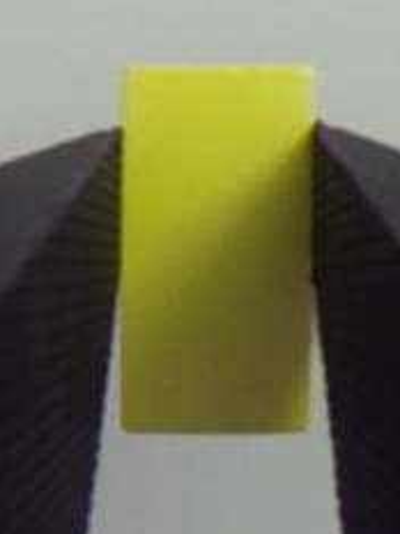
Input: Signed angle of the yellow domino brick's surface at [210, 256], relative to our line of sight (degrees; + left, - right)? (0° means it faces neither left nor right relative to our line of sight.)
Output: -2
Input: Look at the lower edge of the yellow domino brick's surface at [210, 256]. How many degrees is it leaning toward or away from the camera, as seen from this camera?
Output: away by 11 degrees
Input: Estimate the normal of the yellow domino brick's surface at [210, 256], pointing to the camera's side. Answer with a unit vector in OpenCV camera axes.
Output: x=0.02, y=0.20, z=-0.98
